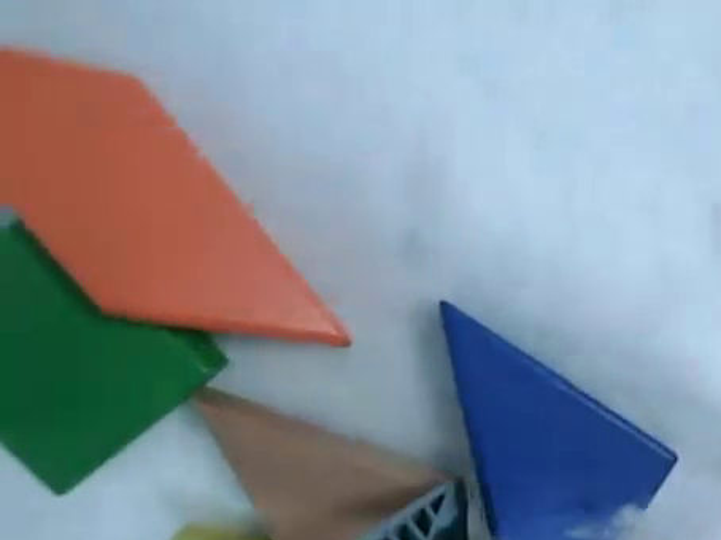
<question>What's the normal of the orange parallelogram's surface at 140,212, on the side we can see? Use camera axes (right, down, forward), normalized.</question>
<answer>x=0.13, y=-0.12, z=-0.98</answer>
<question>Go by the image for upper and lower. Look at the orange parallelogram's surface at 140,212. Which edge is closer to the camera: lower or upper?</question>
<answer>lower</answer>
